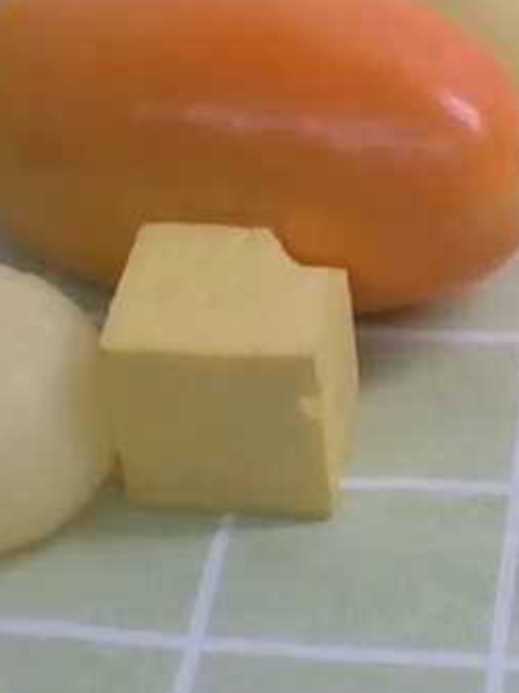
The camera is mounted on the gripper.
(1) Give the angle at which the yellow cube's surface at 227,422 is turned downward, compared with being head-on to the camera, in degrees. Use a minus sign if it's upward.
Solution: 41
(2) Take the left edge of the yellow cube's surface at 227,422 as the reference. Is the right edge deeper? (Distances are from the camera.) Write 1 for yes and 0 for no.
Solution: 0
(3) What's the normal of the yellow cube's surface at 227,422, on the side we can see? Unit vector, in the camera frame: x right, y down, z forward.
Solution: [-0.18, 0.61, -0.77]
